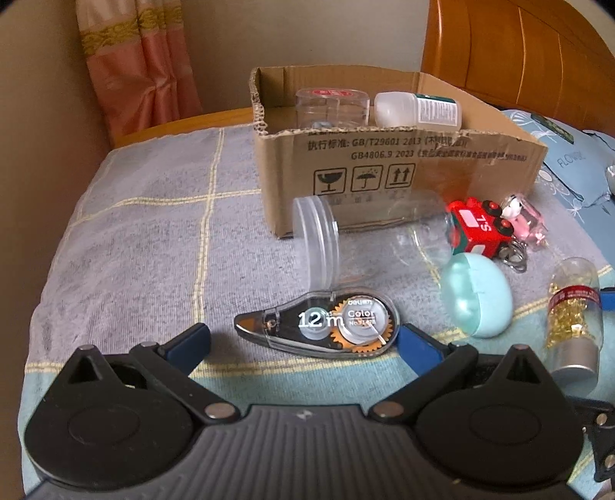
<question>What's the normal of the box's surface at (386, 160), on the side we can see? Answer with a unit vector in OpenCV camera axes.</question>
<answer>x=0.21, y=0.70, z=-0.68</answer>
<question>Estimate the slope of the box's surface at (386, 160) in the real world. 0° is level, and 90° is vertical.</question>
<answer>86°</answer>
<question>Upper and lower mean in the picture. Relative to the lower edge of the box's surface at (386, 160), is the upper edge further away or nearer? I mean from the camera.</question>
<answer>nearer</answer>
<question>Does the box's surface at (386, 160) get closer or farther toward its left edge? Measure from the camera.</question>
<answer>closer</answer>
